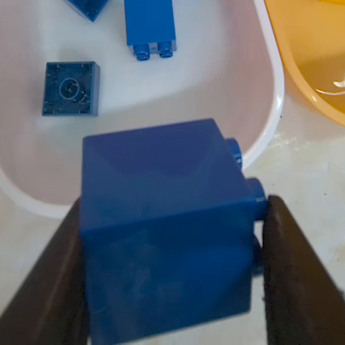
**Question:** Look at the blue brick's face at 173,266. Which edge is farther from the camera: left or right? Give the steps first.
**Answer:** Normal (right, down, forward): [0.17, 0.58, -0.80]
Result: Right.

